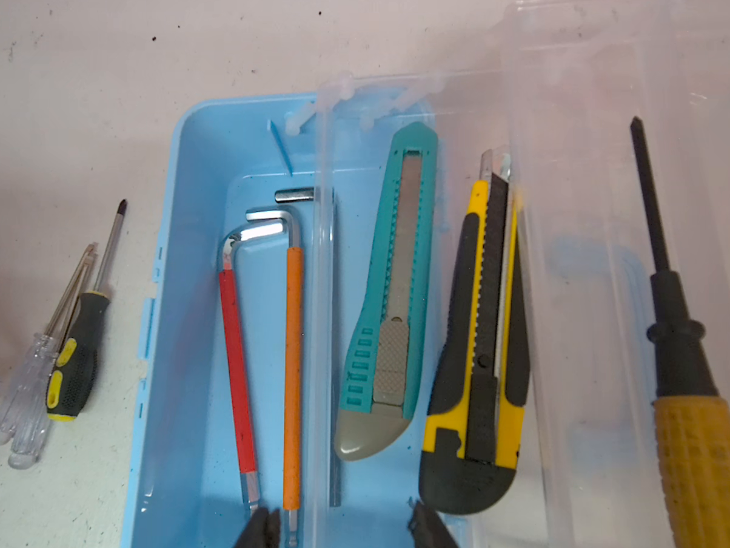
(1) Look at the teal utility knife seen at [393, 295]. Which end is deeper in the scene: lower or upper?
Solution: upper
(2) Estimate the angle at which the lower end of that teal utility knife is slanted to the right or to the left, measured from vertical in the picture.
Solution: left by 8 degrees
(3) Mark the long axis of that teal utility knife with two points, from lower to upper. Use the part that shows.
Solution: [367, 465] and [418, 122]
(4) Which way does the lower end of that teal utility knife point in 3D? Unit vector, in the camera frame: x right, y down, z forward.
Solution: x=-0.17, y=0.92, z=-0.36
